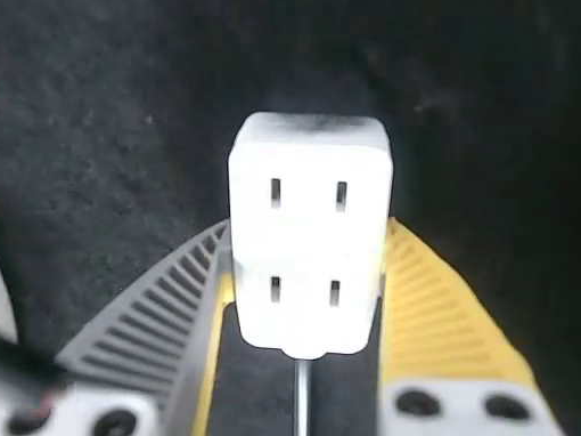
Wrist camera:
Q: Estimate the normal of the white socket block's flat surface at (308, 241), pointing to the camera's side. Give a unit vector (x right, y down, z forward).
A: [-0.09, 0.54, -0.84]
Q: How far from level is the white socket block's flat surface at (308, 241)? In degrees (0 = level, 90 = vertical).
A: 7 degrees
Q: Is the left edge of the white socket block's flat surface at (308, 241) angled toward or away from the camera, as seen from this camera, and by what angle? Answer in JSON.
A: {"direction": "away", "degrees": 4}
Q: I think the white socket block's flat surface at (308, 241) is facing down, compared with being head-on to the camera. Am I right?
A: yes
